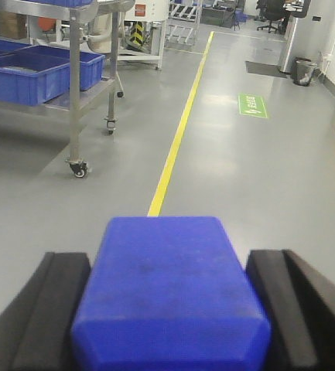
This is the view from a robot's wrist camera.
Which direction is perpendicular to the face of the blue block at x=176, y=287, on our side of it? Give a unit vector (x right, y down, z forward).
[0.03, -0.90, -0.43]

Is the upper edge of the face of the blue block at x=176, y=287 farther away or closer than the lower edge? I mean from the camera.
Farther away.

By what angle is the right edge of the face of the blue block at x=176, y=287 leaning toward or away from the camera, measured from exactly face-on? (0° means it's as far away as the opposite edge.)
4° away from the camera.

